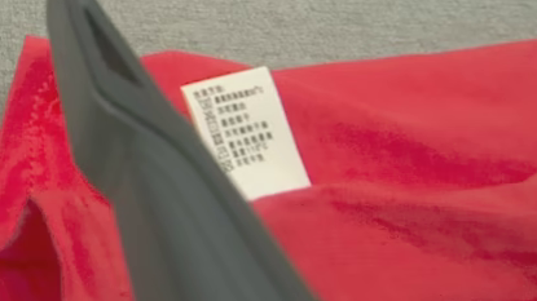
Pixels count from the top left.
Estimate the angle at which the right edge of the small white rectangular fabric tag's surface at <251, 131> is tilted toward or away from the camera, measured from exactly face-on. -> 33 deg away from the camera
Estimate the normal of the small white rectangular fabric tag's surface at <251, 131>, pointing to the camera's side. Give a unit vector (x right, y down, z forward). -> (0.55, -0.15, -0.82)
